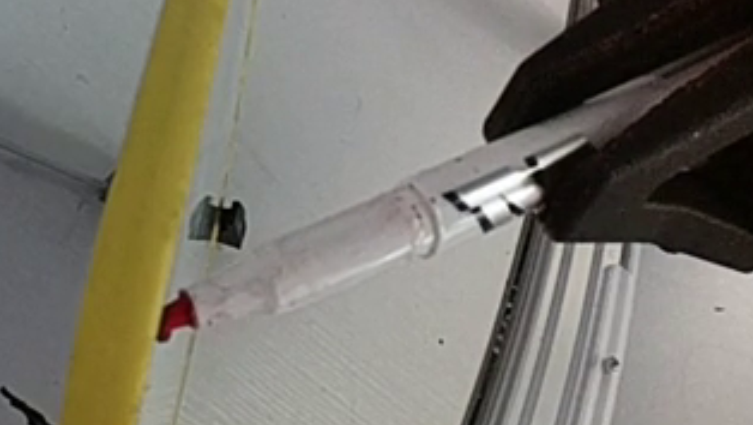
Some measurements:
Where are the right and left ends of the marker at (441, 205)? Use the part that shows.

(714, 53) and (156, 333)

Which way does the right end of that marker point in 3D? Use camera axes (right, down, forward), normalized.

x=0.83, y=-0.38, z=0.41

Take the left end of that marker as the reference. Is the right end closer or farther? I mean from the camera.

farther

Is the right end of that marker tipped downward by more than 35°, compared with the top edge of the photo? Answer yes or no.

no

